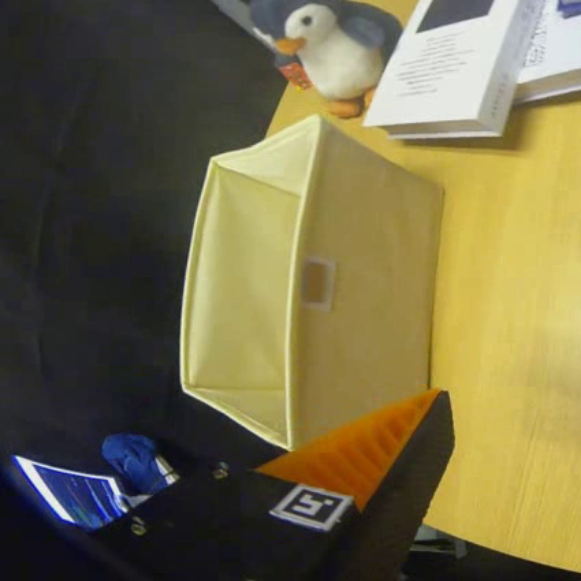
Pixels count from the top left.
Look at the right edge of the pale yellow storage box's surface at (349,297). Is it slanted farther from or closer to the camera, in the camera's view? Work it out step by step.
Normal (right, down, forward): [0.61, 0.06, -0.79]
Result: Farther from the camera.
